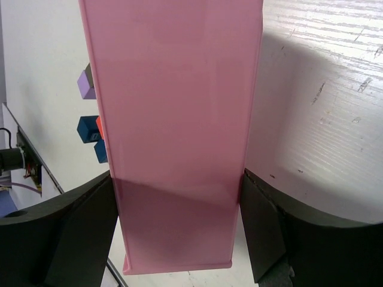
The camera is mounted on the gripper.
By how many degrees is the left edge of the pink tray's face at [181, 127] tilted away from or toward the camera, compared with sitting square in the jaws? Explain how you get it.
Normal (right, down, forward): [0.07, 0.41, -0.91]
Line between the fingertips: [1.00, 0.01, 0.00]
Result: toward by 5 deg
